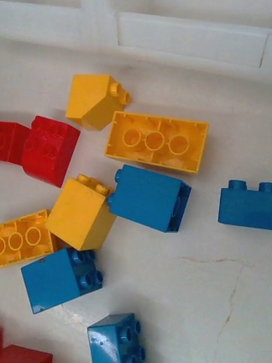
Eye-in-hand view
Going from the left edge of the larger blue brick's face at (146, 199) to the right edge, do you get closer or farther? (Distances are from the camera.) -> closer
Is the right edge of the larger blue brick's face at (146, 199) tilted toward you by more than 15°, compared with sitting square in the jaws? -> yep
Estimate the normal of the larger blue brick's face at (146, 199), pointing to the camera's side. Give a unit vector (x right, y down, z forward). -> (-0.35, -0.14, -0.93)
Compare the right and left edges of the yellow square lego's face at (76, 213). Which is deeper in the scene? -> the left edge
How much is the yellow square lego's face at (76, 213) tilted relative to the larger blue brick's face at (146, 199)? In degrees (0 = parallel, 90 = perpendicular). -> 1°
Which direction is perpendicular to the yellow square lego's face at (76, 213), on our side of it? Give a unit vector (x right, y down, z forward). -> (-0.34, -0.15, -0.93)
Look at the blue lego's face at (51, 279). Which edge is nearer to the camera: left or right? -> the right edge
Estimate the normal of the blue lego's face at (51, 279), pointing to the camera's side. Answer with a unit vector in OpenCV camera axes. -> (-0.34, -0.13, -0.93)
